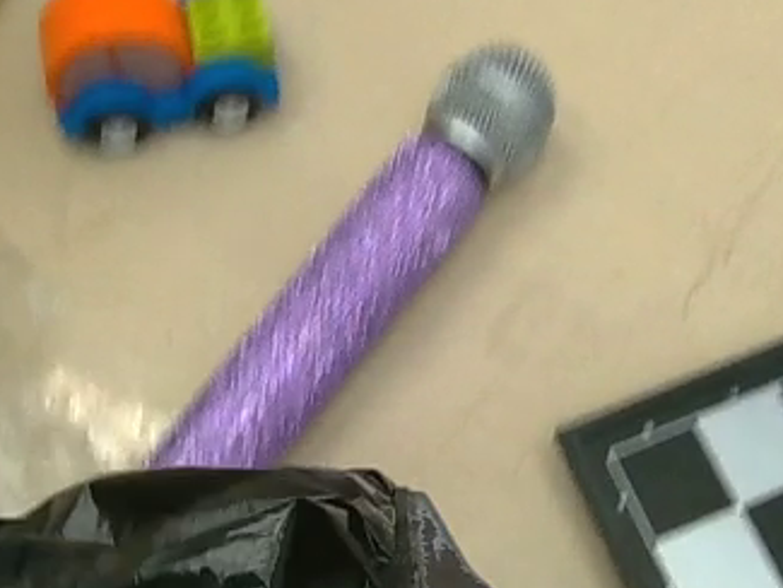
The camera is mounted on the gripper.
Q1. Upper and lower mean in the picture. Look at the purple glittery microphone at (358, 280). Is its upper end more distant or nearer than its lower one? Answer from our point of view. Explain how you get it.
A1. Ends: upper (537, 60); lower (186, 494)
Axis, lower to upper (right, down, forward): x=0.60, y=-0.75, z=0.29
Result: More distant

